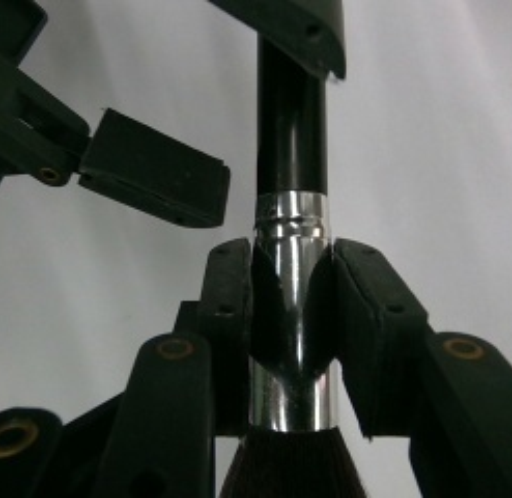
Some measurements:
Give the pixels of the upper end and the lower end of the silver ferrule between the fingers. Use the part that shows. column 294, row 191 and column 290, row 431
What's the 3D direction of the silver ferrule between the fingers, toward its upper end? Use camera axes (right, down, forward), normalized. x=0.02, y=-1.00, z=0.04
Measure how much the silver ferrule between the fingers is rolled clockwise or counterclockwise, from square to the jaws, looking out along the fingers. 1° clockwise
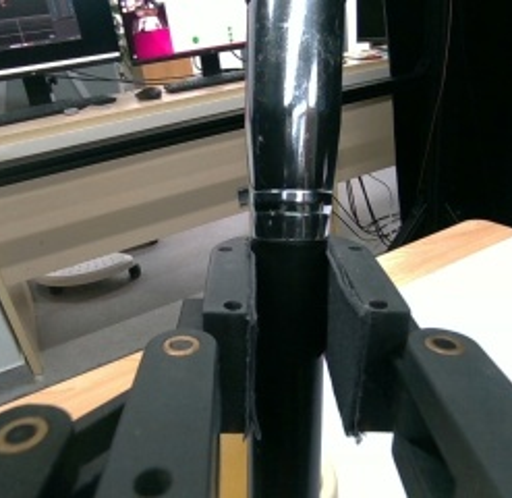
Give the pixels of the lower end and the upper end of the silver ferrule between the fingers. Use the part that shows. column 290, row 240 and column 295, row 0
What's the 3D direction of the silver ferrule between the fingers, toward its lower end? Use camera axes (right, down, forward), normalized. x=-0.01, y=0.98, z=0.21
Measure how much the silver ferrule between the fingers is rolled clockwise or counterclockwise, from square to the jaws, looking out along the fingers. 0°
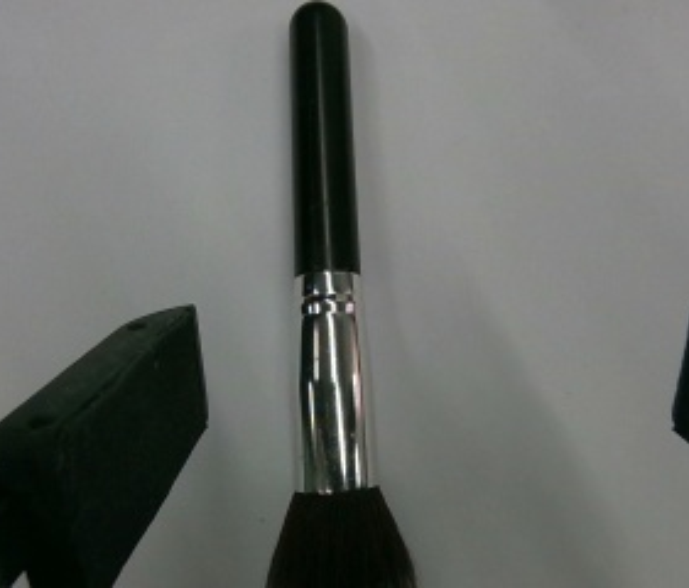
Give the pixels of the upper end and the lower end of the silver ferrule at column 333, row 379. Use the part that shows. column 328, row 272 and column 338, row 492
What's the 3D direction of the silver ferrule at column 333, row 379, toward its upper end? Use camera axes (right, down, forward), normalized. x=-0.05, y=-0.97, z=0.24
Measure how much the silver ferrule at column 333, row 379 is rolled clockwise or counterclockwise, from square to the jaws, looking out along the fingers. 5° counterclockwise
